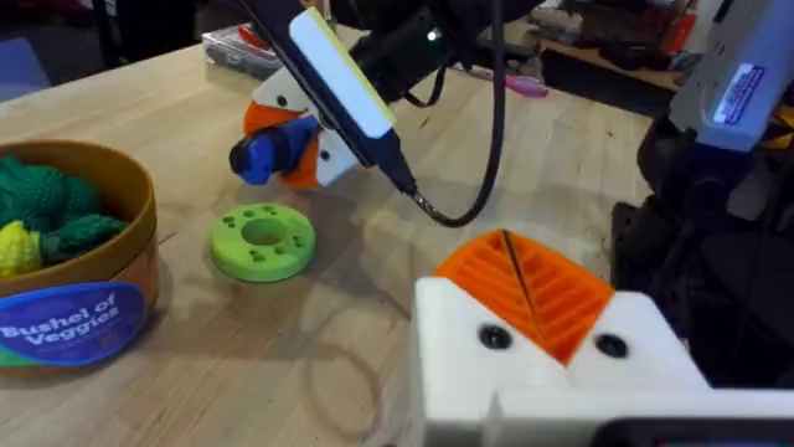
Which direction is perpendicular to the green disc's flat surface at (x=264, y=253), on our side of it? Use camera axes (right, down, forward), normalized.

[0.17, -0.78, -0.60]

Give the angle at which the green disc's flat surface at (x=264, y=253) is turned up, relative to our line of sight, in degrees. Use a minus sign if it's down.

48

